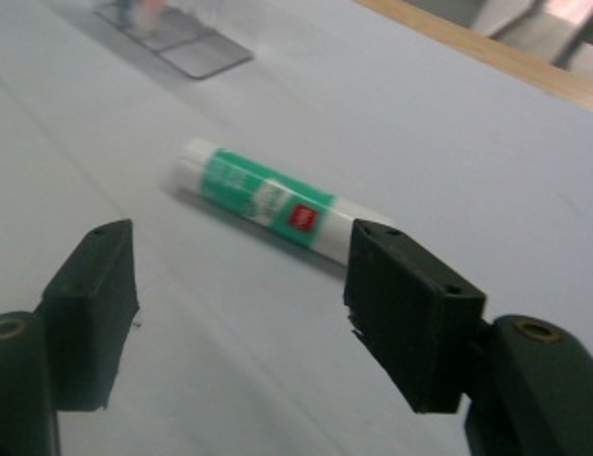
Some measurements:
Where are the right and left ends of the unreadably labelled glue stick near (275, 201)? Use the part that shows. (376, 249) and (180, 155)
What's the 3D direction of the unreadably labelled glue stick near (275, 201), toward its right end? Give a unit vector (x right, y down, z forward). x=0.89, y=0.45, z=-0.06
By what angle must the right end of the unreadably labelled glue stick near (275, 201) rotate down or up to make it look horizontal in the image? Turn it up by 25 deg
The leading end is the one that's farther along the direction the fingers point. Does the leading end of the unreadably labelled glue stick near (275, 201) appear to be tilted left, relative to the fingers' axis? Yes
